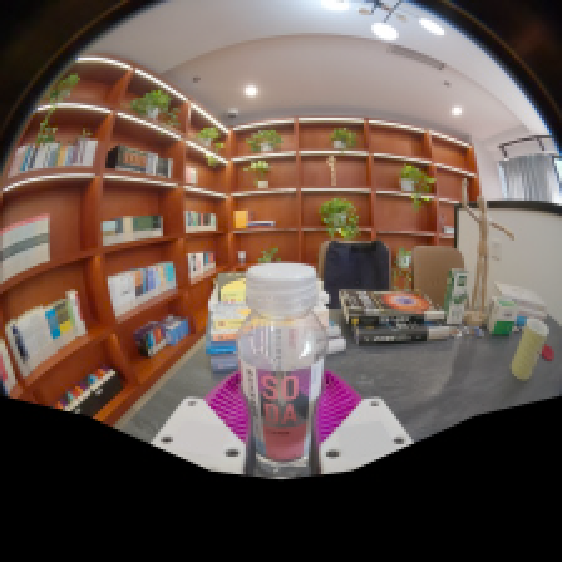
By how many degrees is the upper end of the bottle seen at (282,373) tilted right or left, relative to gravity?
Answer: 2 degrees right
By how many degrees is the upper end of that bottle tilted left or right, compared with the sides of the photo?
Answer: 1 degree right
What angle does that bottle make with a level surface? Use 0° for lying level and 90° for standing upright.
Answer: 85 degrees
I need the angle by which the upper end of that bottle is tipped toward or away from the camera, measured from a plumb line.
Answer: 5 degrees away
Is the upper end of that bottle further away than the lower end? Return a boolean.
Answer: False
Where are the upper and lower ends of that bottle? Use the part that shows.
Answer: (283,264) and (281,476)
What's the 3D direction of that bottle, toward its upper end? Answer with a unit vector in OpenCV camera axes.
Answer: x=0.01, y=-0.99, z=-0.16
